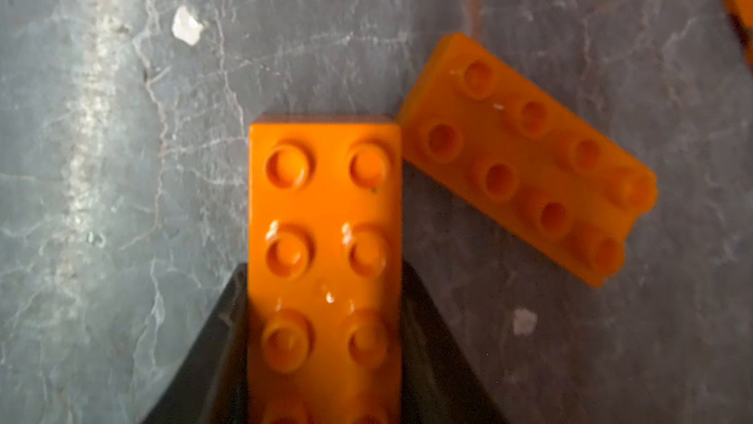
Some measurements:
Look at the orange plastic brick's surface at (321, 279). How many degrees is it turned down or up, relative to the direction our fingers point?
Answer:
Up by 32 degrees.
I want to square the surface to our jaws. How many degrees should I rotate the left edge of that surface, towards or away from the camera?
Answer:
Turn it towards the camera by 2 degrees.
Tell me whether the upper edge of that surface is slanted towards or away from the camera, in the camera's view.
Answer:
Towards the camera.
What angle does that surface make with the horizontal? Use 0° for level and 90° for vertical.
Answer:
8 degrees.
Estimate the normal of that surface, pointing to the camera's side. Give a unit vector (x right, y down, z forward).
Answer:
x=0.13, y=0.25, z=-0.96
